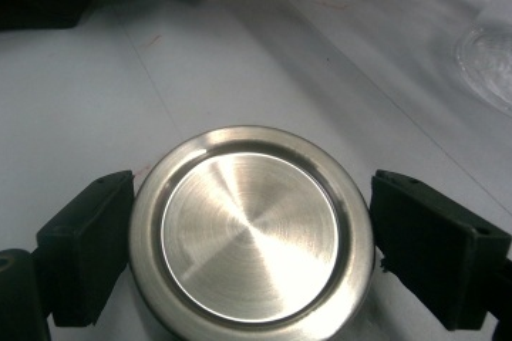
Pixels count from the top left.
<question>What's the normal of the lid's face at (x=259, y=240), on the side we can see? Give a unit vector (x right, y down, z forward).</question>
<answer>(0.04, -0.48, -0.88)</answer>
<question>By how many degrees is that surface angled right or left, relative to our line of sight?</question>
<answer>right by 3 degrees</answer>
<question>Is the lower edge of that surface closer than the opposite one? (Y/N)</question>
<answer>Y</answer>
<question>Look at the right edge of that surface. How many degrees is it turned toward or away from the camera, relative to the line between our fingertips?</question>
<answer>toward by 3 degrees</answer>
